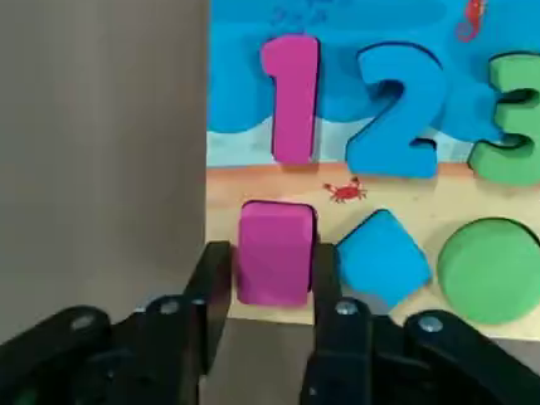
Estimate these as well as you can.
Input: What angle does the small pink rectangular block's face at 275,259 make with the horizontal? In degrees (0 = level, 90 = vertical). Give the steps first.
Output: Normal (right, down, forward): x=-0.06, y=0.36, z=-0.93
Up: x=-0.13, y=0.42, z=-0.90
Result: 6°.
